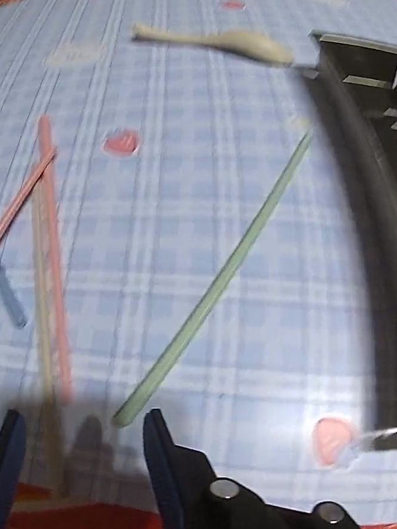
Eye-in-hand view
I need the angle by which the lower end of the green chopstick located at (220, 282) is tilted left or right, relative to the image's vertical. left by 33°
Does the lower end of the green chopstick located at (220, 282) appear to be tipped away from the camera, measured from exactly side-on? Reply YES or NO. NO
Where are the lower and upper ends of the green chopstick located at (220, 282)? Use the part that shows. (116, 426) and (310, 132)
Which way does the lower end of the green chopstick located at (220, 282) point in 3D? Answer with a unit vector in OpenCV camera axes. [-0.54, 0.77, -0.35]
